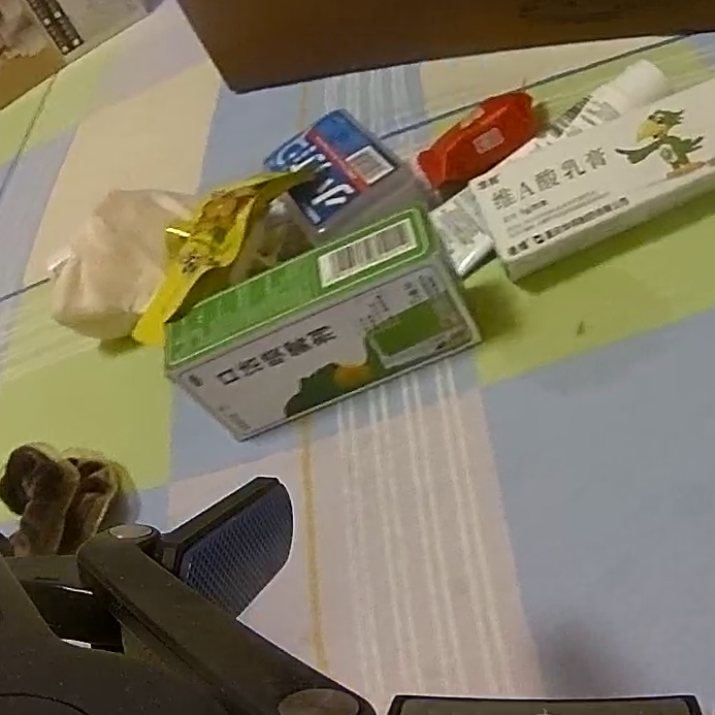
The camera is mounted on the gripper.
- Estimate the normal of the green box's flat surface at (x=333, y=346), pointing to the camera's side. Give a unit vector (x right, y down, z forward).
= [0.15, 0.74, -0.65]
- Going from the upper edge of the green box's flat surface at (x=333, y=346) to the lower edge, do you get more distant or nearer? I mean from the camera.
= more distant
